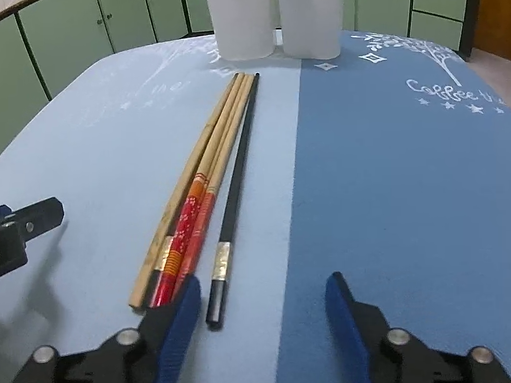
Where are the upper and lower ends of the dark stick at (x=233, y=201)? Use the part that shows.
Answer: (x=258, y=73) and (x=211, y=329)
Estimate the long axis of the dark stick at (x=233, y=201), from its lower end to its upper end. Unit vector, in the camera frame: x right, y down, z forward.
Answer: x=0.08, y=-0.71, z=0.70
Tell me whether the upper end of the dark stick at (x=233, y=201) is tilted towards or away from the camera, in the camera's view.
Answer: Away from the camera
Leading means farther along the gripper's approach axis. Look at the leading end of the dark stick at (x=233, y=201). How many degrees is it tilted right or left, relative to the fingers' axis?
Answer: Right by 4 deg
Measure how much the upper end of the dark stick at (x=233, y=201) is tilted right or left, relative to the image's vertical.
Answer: Right by 10 deg
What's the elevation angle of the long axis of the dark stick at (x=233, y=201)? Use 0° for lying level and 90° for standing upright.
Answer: 1 deg
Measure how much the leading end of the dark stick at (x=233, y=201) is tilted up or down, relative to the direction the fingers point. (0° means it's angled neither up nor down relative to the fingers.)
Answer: Up by 34 deg
